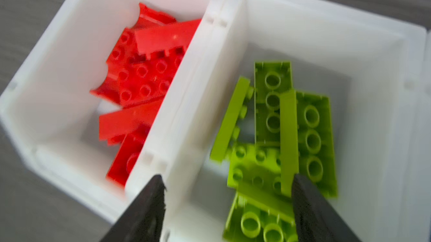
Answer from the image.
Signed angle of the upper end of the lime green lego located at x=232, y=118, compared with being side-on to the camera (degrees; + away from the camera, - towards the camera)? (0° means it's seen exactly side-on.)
8
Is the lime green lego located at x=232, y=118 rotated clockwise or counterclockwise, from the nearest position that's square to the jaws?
Clockwise
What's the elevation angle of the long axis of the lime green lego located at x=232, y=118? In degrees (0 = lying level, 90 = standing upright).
4 degrees
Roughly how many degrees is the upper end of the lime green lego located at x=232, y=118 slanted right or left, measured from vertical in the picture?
22 degrees right
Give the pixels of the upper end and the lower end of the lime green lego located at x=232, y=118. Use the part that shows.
x=248, y=78 and x=214, y=161
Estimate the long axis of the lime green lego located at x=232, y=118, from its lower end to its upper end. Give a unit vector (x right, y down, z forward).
x=0.42, y=-0.90, z=0.09
